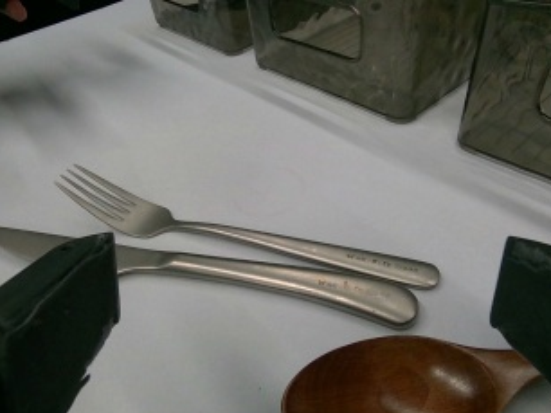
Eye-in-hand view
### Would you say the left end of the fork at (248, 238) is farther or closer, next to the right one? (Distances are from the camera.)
Farther.

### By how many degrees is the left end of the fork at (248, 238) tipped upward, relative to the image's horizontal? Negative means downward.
12

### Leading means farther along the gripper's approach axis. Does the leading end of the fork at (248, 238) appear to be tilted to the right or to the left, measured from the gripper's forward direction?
Left.

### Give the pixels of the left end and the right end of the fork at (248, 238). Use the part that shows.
(51, 197) and (440, 277)

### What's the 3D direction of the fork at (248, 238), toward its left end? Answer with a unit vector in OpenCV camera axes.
(-0.92, -0.15, 0.35)

